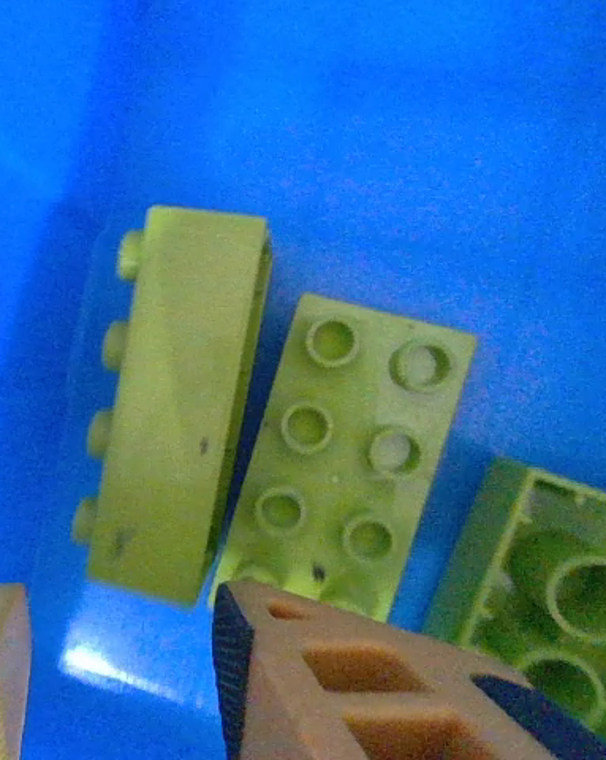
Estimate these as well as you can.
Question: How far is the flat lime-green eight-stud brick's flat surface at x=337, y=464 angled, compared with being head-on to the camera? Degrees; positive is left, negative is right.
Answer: -4

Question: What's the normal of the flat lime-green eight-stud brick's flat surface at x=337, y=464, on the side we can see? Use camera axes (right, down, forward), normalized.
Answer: [0.02, 0.02, -1.00]

